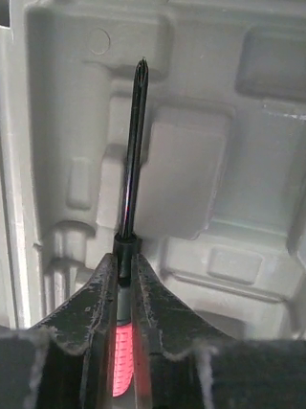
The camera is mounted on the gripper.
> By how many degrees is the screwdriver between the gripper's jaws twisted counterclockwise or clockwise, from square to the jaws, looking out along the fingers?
CW by 3 degrees
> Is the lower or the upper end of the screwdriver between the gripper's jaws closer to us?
Upper
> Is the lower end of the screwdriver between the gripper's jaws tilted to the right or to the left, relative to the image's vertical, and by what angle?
Left by 3 degrees
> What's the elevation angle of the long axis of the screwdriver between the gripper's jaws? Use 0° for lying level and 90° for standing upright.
4 degrees
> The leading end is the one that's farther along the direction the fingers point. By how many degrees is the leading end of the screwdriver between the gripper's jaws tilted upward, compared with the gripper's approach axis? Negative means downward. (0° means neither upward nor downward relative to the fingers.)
63
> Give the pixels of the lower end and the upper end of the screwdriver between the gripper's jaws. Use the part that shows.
(119, 396) and (139, 58)
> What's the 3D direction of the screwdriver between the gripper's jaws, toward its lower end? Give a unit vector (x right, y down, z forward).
x=-0.08, y=0.92, z=0.38
